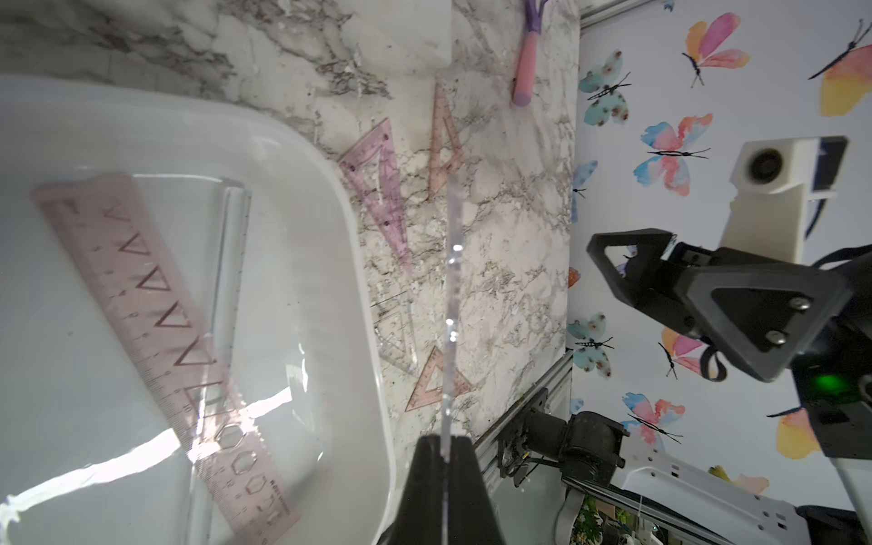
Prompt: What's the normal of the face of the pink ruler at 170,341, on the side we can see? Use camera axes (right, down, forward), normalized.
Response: (0.77, 0.08, -0.63)

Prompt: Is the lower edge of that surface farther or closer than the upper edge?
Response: farther

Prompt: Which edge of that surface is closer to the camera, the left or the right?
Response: left

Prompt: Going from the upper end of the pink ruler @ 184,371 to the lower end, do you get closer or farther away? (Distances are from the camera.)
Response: farther away

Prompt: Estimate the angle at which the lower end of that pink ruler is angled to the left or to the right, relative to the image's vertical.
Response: 29° right

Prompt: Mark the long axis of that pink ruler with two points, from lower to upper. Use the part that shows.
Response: 278,539 and 76,180

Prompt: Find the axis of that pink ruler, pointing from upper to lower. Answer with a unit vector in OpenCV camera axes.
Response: (0.19, 0.92, 0.34)

